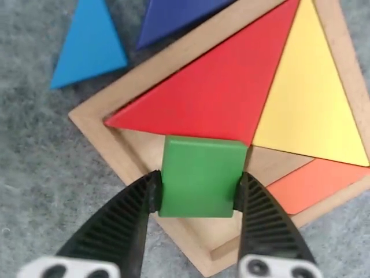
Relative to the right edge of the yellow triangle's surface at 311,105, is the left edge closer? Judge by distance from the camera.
Yes

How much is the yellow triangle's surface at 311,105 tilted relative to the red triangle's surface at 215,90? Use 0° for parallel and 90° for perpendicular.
0 degrees

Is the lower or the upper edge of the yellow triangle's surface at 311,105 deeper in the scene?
The lower edge

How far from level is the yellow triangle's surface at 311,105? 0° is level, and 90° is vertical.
1 degree

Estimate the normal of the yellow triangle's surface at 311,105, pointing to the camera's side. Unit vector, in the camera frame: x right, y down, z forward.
[0.13, 0.33, -0.94]

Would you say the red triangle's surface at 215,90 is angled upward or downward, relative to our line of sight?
Downward

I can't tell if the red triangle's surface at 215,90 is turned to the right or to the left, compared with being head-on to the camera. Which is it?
To the right

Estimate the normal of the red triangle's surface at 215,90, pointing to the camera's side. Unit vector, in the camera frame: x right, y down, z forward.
[0.13, 0.33, -0.93]

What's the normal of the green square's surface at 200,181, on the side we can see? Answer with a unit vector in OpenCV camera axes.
[0.12, 0.34, -0.93]

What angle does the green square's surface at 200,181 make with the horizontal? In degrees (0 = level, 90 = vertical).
2 degrees

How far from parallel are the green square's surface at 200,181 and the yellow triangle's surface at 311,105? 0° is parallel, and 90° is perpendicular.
1 degree

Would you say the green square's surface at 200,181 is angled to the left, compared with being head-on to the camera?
No

